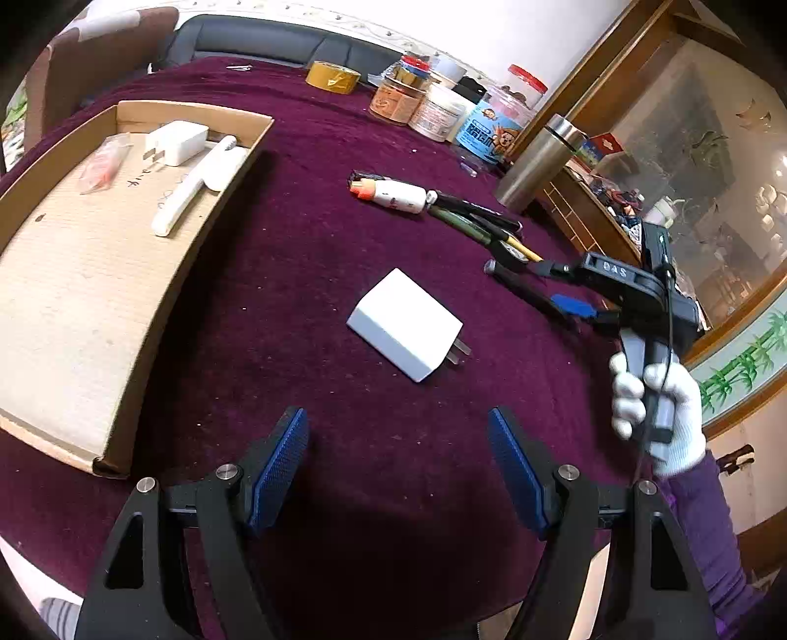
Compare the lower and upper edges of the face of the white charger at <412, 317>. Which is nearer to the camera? the lower edge
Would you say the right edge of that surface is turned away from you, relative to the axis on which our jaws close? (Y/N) Y
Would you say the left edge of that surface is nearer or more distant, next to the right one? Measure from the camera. nearer
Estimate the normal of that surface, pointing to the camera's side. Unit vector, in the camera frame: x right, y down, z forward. (0.45, -0.50, -0.74)
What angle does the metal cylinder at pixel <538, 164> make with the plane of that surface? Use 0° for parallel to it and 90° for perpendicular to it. 87 deg
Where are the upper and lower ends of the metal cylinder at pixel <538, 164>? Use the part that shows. <573, 124> and <503, 205>
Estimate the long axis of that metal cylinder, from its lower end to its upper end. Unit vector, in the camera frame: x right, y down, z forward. (0.44, -0.55, -0.71)
